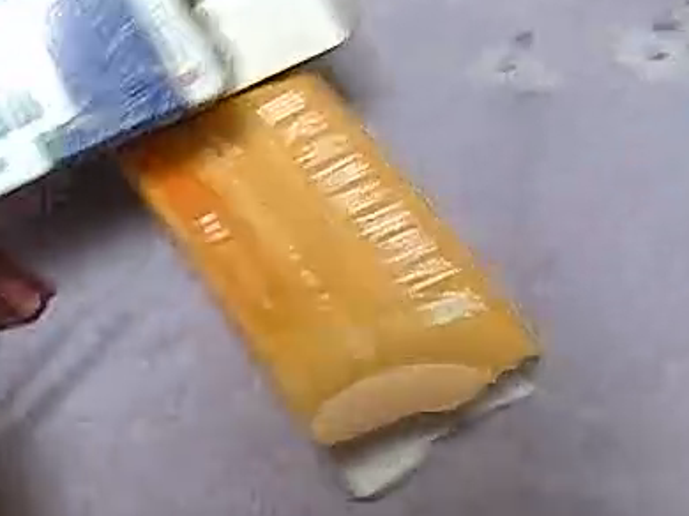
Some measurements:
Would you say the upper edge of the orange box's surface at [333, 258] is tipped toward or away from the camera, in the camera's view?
Away from the camera
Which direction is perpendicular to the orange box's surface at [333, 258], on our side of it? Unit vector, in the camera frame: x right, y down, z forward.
(-0.10, -0.66, -0.75)
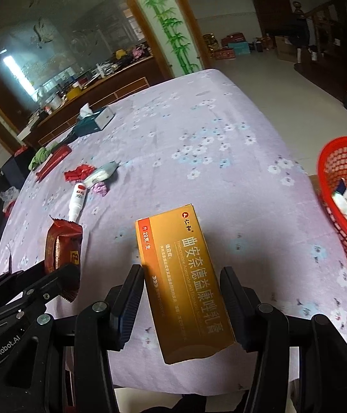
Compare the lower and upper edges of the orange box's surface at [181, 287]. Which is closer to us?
The lower edge
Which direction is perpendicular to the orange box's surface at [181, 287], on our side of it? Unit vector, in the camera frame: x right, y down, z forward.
(-0.13, -0.55, -0.83)
